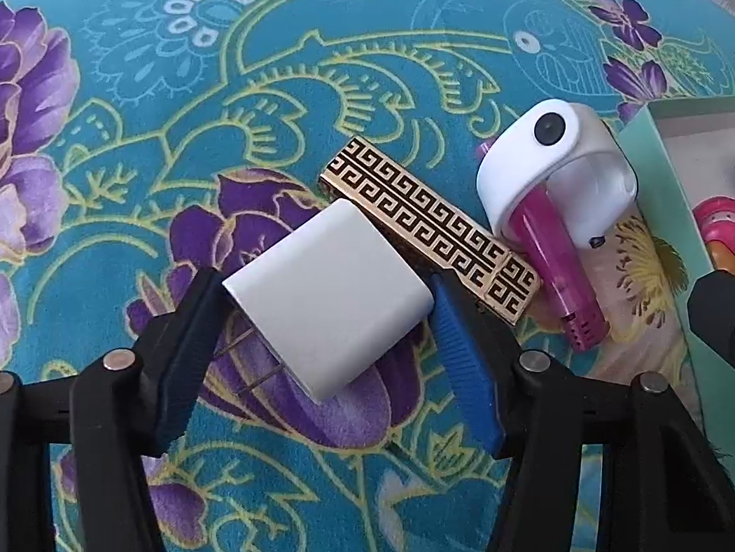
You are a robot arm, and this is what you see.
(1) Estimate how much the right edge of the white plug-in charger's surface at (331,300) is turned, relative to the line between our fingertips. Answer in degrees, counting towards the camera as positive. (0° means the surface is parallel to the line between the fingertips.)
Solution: -5
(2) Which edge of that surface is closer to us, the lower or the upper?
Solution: Lower.
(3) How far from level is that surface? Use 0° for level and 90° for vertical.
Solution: 1 degree.
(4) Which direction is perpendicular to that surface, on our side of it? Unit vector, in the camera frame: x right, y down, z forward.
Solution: [0.19, -0.26, -0.95]
